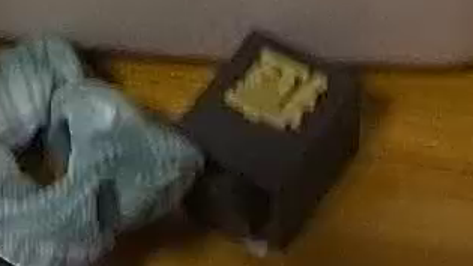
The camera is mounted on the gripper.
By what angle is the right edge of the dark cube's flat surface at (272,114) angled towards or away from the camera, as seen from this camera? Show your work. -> Normal (right, down, forward): [-0.05, -0.54, -0.84]
Result: 2 degrees towards the camera
